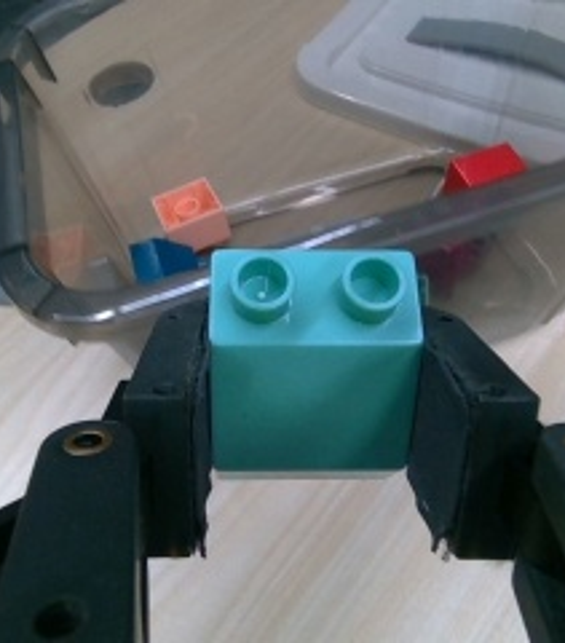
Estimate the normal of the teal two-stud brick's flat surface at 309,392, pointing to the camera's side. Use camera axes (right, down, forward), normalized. x=0.02, y=0.34, z=-0.94
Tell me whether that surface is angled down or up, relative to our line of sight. Down
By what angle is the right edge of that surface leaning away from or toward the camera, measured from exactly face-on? Away by 4 degrees
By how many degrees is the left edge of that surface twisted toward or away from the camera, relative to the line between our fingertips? Away by 1 degree
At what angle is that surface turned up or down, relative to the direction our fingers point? Down by 2 degrees
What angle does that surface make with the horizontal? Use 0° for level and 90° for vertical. 52 degrees
